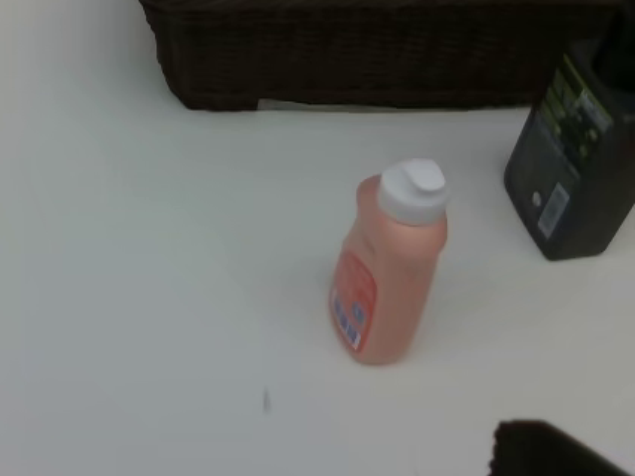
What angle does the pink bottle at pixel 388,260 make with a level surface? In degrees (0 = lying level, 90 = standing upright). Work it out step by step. Ends: upper 412,157; lower 365,363
Axis, lower to upper (right, down, forward): [0.11, -0.74, -0.67]
Up: [0.15, -0.64, -0.75]
Result: 83°
